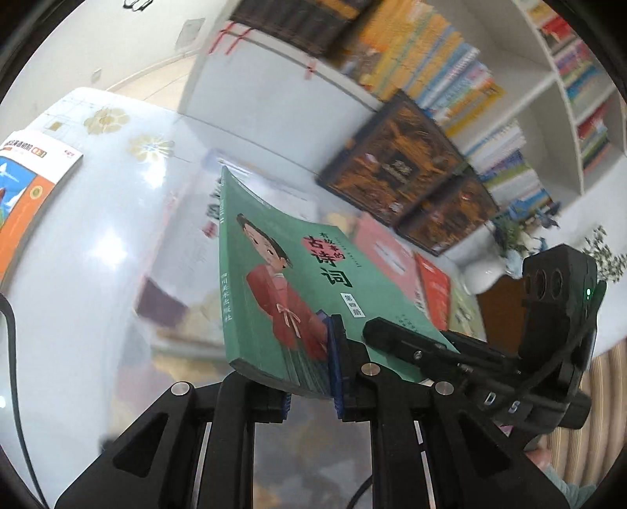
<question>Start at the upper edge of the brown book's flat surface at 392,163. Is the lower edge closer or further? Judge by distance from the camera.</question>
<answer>Further</answer>
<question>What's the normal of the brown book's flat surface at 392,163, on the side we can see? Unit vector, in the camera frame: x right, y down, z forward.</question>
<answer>x=0.02, y=0.78, z=-0.62</answer>
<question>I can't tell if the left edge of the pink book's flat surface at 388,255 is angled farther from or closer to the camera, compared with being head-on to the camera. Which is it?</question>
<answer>Closer</answer>
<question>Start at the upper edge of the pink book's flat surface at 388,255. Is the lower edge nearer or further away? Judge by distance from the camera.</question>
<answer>Nearer</answer>
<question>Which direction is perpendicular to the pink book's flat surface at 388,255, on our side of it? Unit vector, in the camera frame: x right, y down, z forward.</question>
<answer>x=0.57, y=-0.49, z=-0.66</answer>
